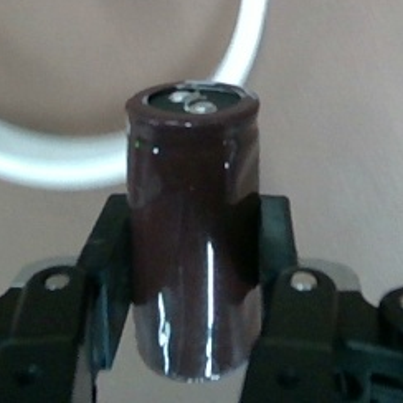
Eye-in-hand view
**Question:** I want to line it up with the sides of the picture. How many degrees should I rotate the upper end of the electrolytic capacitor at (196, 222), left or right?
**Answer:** Turn it right by 2 deg.

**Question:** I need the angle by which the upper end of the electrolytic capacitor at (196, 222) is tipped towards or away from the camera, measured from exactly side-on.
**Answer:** Towards the camera by 28 deg.

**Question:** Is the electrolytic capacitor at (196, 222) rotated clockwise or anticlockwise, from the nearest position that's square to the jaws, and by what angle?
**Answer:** 0 deg.

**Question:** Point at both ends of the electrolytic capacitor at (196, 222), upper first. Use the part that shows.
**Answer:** (191, 83) and (200, 380)

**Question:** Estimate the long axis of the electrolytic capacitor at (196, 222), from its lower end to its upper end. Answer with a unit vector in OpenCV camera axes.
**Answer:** (-0.03, -0.90, -0.43)

